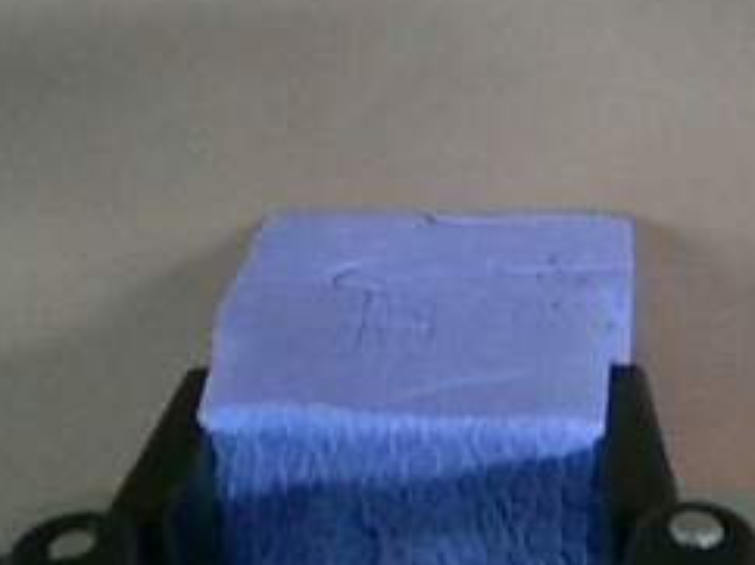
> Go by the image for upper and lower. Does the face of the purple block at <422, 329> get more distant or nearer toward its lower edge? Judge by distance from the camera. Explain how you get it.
Normal (right, down, forward): (-0.01, -0.89, -0.45)
Result: nearer
